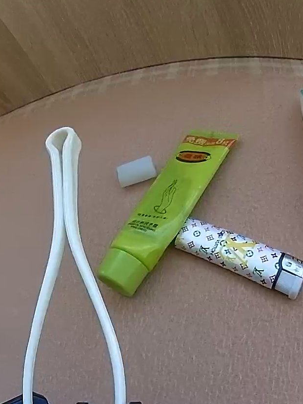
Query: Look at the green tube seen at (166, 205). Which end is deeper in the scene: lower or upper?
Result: The upper end
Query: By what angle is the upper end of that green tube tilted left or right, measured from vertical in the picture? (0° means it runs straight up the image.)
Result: Right by 34°
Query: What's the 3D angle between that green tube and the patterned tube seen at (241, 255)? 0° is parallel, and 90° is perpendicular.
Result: 85°
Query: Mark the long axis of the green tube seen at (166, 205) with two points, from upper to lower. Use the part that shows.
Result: (220, 124) and (111, 287)
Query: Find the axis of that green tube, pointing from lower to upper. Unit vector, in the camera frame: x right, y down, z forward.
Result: (0.48, -0.71, 0.51)
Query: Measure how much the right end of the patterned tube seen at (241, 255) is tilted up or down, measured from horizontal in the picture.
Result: Down by 24°
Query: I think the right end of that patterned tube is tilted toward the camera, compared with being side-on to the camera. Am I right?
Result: Yes
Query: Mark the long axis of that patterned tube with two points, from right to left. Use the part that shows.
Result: (302, 284) and (178, 229)
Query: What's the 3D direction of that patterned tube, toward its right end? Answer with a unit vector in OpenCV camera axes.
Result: (0.78, 0.23, -0.59)
